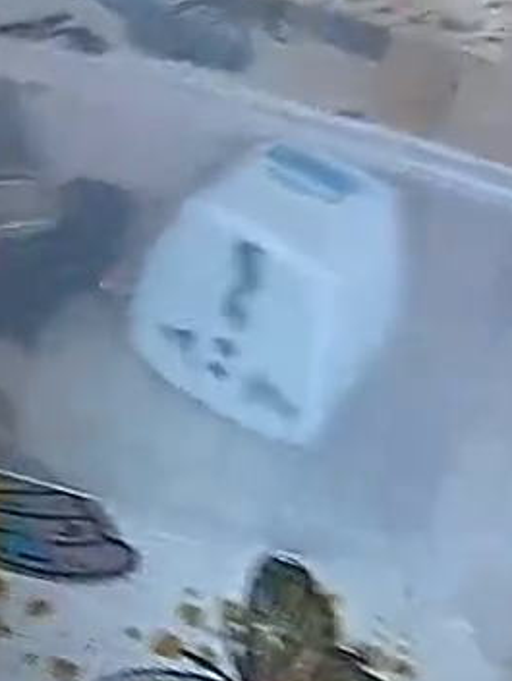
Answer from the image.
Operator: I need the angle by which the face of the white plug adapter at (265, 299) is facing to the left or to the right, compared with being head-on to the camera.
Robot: to the left by 13°
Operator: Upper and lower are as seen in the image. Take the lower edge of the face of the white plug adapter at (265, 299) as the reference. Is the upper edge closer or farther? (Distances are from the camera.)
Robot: closer
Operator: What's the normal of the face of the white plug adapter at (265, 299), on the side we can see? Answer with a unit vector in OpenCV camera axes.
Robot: [-0.18, 0.66, -0.73]
